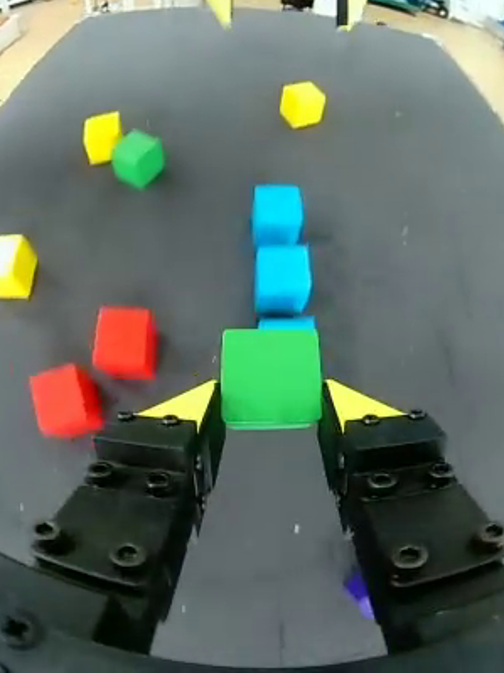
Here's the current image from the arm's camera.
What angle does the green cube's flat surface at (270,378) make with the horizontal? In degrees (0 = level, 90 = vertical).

6 degrees

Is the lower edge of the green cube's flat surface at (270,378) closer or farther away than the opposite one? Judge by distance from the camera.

closer

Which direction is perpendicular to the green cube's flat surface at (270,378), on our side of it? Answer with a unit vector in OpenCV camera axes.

x=-0.02, y=-0.26, z=-0.96

